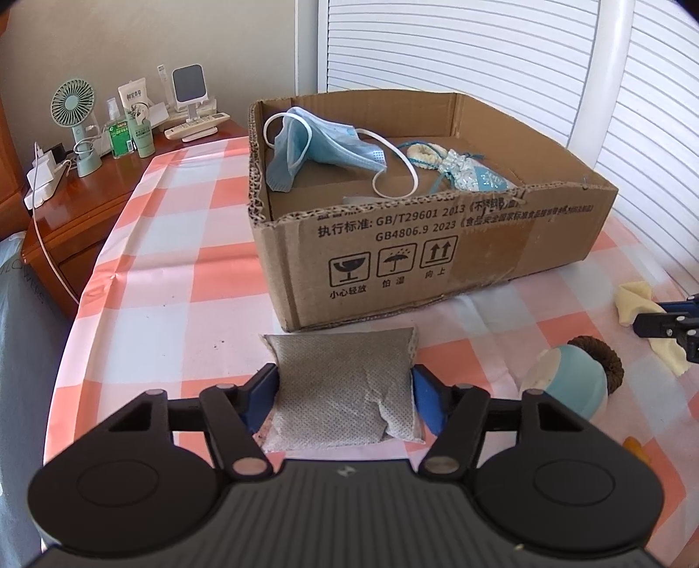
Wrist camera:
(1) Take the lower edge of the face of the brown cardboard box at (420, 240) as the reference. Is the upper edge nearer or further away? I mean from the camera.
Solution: nearer
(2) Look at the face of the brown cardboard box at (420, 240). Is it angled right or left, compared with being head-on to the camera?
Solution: right
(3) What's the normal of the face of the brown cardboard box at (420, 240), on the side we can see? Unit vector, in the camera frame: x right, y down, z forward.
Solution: (0.28, 0.69, -0.66)
